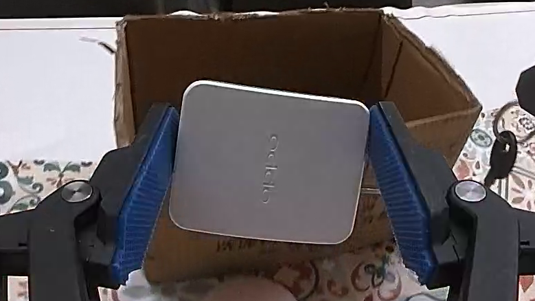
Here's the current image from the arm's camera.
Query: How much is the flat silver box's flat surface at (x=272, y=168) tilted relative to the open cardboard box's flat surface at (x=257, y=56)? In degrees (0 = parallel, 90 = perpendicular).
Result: 53 deg
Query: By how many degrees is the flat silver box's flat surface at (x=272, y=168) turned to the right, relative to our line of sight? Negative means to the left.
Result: 4
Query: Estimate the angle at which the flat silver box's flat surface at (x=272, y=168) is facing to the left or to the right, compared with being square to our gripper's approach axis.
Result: 4 deg right
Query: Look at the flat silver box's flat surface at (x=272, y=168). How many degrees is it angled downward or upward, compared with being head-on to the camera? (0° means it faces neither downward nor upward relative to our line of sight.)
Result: 4 deg up
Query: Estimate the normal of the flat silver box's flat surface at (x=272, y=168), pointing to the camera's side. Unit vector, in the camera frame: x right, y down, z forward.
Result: x=0.05, y=-0.12, z=-0.99
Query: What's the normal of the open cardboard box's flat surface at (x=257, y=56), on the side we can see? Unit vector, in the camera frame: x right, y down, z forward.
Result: x=0.26, y=0.69, z=-0.67
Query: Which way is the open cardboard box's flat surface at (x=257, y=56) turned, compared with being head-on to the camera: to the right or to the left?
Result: Right
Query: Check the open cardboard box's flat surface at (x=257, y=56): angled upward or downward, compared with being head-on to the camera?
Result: Down
